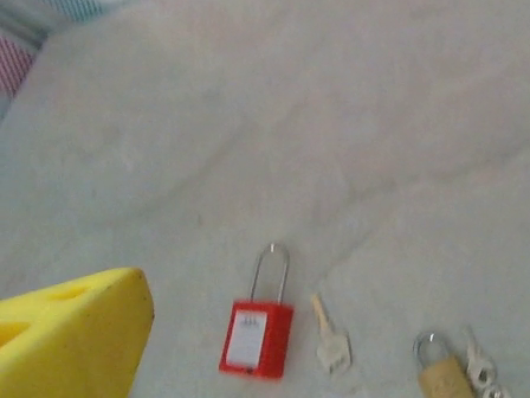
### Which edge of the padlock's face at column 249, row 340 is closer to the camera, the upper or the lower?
Lower.

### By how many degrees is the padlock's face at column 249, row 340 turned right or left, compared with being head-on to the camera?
Left by 40°.

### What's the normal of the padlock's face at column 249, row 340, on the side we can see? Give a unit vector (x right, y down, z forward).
x=-0.61, y=-0.34, z=-0.71

